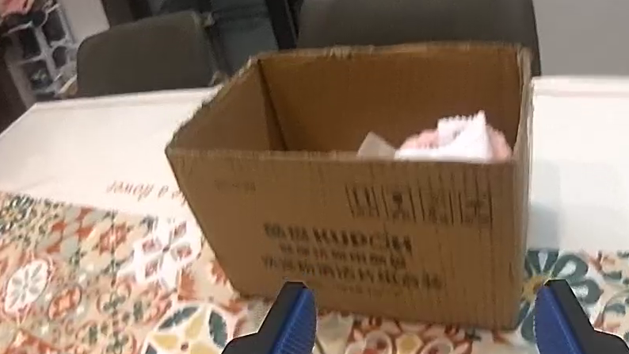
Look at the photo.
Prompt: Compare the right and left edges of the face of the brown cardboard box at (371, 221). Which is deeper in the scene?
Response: left

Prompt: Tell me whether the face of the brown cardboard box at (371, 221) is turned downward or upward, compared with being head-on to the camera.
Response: down

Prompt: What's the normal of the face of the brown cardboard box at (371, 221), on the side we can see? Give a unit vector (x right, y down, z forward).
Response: x=-0.38, y=0.63, z=-0.68

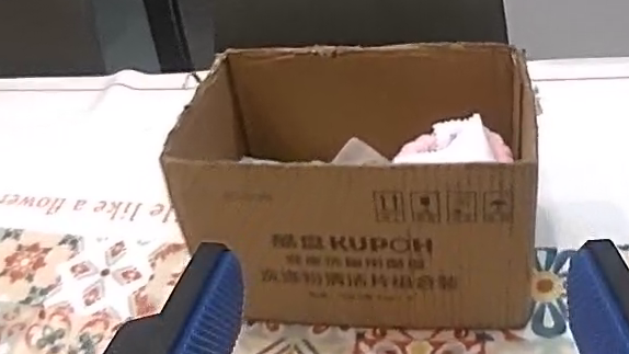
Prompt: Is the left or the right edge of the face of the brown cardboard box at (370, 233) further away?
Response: left

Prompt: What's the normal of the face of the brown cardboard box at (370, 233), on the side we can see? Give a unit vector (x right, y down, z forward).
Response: x=-0.20, y=0.63, z=-0.75

